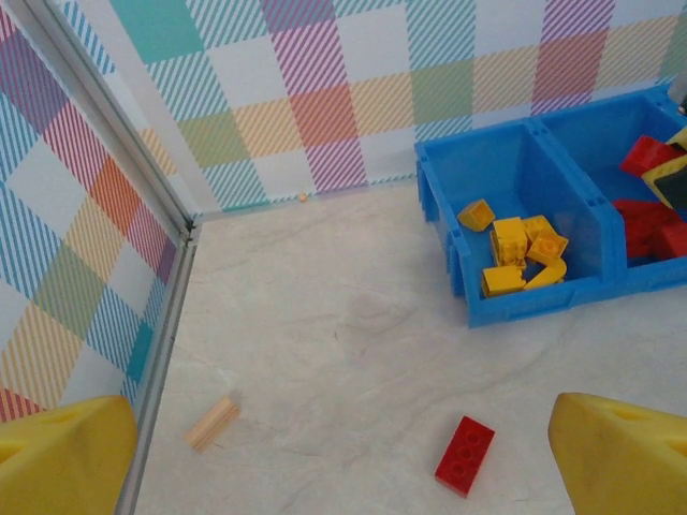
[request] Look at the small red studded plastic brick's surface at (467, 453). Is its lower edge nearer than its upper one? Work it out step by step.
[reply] Normal (right, down, forward): (-0.22, -0.58, -0.78)
Result: yes
